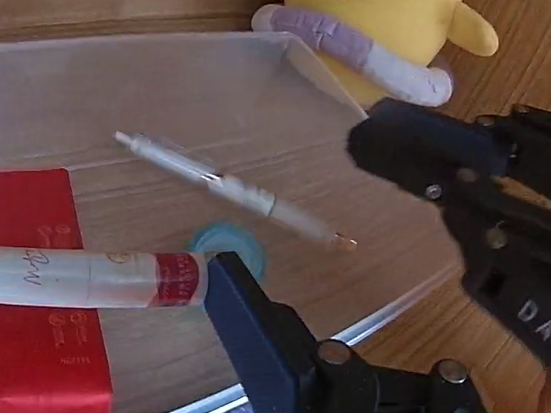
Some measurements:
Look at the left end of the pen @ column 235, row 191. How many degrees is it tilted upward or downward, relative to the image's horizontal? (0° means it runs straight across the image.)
25° up
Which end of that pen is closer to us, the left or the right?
left
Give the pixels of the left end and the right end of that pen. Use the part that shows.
column 114, row 134 and column 354, row 248
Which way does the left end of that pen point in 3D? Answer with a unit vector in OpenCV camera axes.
[-0.85, -0.40, -0.33]
